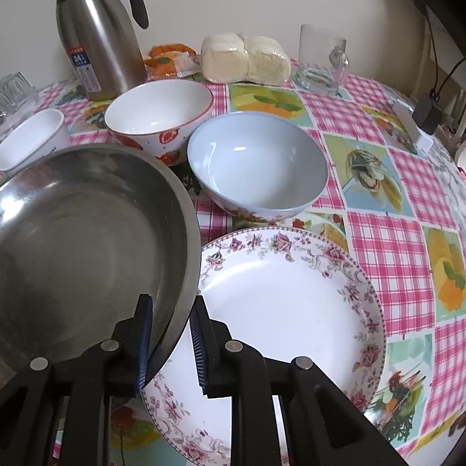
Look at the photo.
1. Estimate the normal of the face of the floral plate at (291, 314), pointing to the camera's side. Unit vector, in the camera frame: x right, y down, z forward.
(0.02, -0.45, -0.90)
